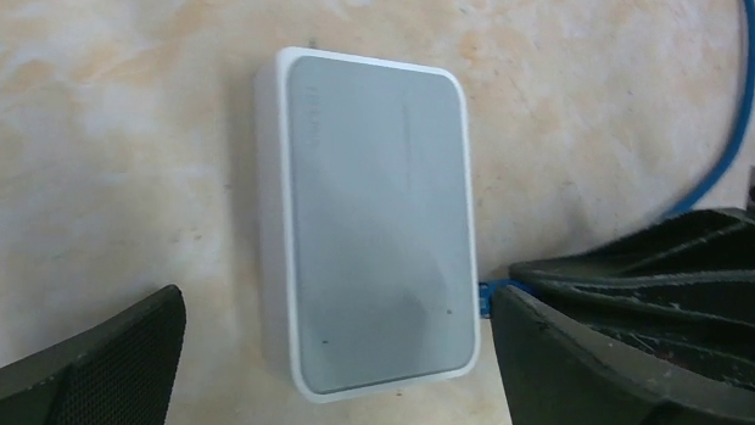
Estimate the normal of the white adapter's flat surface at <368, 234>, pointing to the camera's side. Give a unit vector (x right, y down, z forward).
[0.53, -0.09, -0.84]
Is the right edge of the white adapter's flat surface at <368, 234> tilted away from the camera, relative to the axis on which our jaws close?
Yes.
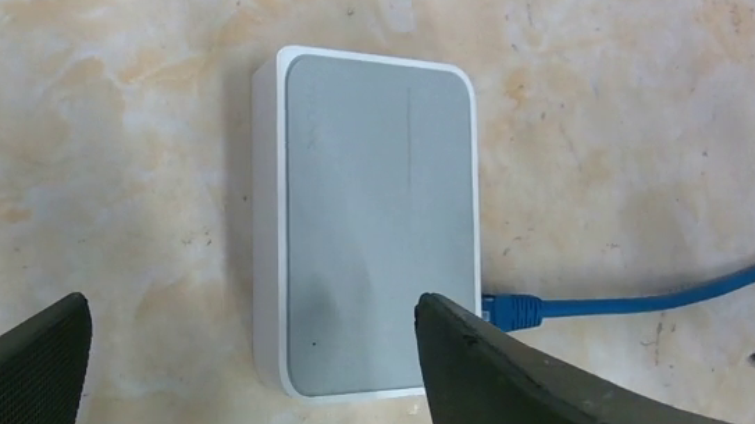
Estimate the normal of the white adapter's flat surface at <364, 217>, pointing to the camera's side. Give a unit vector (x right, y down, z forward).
[0.51, -0.08, -0.86]
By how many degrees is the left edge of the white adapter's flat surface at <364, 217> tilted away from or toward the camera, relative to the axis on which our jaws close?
Toward by 19°.
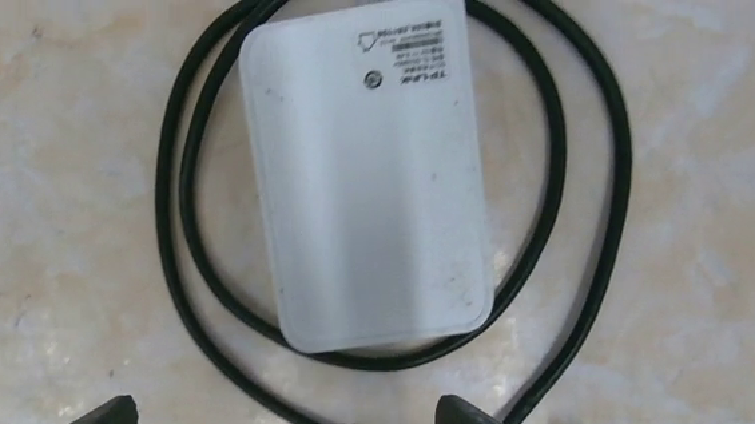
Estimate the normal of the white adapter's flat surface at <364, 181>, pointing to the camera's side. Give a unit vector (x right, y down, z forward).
[0.04, -0.01, -1.00]
